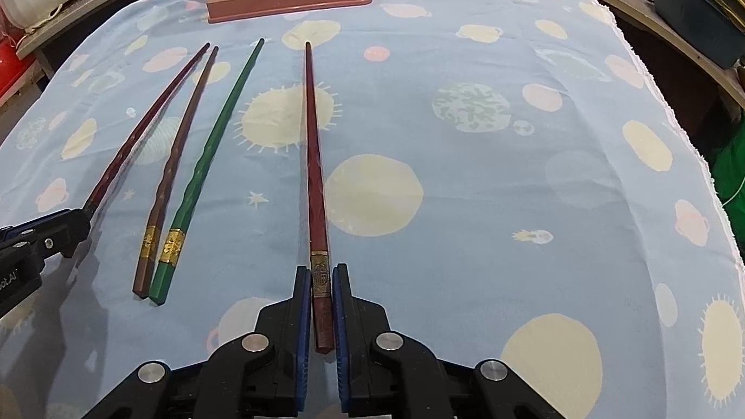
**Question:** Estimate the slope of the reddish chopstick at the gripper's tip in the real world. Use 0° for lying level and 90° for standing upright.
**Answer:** 7°

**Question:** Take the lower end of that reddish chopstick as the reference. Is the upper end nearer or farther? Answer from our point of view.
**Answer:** Farther

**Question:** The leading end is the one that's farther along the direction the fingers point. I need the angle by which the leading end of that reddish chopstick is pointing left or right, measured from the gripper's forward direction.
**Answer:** 4° left

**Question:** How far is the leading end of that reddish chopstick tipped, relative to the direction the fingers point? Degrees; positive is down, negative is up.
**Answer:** -32

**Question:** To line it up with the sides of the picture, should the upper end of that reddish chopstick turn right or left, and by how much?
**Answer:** Turn it 3° right

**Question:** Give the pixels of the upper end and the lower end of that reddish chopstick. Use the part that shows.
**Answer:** (307, 42) and (326, 353)

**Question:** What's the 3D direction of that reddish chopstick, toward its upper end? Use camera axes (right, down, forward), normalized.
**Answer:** [-0.15, -0.76, 0.63]

